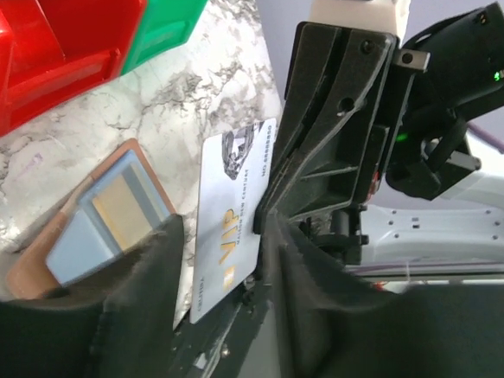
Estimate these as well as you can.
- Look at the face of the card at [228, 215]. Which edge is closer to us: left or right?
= left
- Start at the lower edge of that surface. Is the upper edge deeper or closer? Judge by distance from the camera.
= closer
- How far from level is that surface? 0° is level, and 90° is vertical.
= 26 degrees
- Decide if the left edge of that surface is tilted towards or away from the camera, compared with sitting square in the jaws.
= towards
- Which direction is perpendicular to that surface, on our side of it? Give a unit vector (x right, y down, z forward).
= (0.82, 0.32, -0.47)
